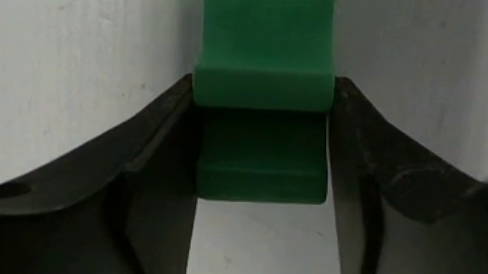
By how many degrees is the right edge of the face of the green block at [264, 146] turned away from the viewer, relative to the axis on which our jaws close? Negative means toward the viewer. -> 3
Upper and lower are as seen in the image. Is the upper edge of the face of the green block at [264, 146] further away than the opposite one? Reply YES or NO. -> YES
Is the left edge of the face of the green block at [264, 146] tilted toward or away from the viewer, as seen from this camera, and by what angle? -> 0°
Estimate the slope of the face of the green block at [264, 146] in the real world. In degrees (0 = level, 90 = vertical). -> 56°
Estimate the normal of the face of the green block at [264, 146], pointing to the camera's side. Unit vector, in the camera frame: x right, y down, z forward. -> x=-0.03, y=-0.39, z=-0.92
